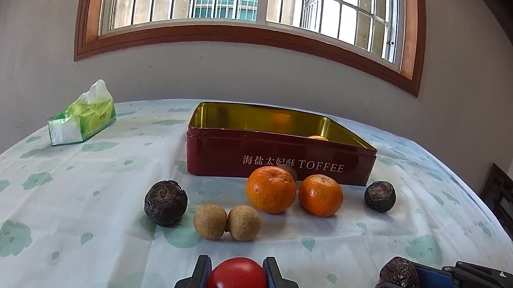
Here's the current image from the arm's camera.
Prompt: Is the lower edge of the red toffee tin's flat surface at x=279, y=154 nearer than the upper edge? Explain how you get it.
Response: Normal (right, down, forward): x=0.15, y=0.32, z=-0.93
Result: no

